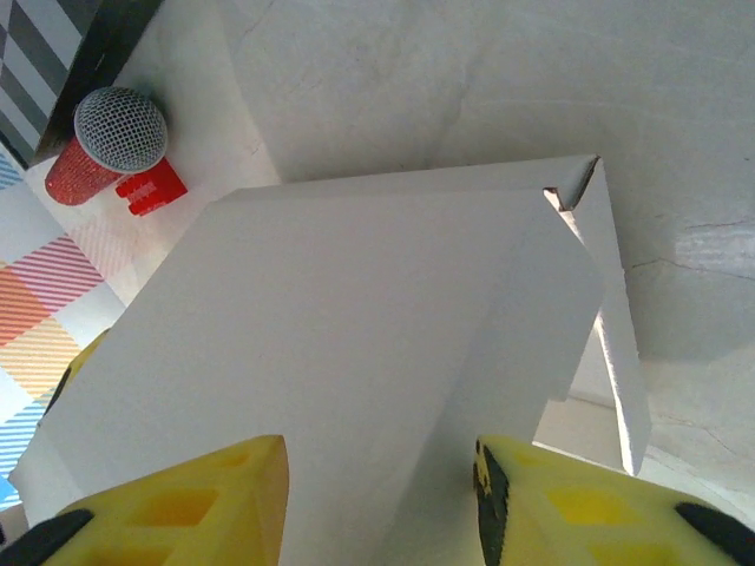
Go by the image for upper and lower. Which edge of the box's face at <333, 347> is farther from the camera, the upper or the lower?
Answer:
upper
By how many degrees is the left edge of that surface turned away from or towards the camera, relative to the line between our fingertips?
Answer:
31 degrees away
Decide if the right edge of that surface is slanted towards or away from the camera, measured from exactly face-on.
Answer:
towards
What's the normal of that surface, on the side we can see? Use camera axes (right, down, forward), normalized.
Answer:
[-0.52, -0.58, -0.62]
